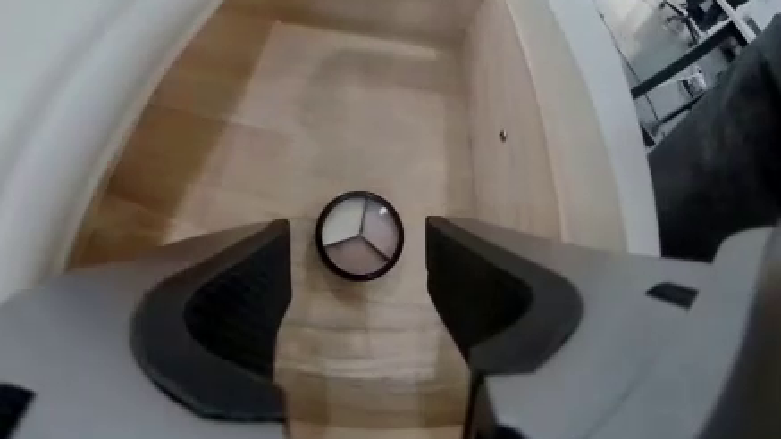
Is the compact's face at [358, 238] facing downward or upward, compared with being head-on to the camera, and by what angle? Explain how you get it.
Normal (right, down, forward): x=0.12, y=-0.09, z=-0.99
Result: 1° upward.
